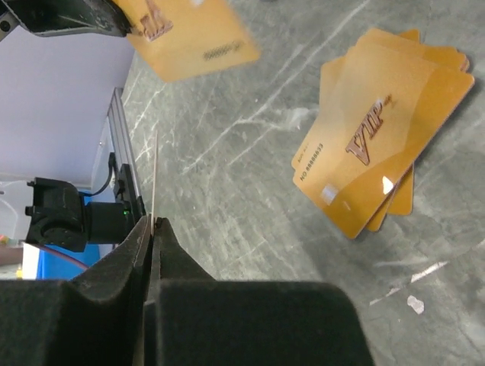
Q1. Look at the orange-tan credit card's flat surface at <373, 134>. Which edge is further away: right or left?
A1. the left edge

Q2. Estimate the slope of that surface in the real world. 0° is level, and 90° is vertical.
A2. 2°

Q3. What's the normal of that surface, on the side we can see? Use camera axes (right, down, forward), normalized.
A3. (-0.79, -0.04, -0.61)

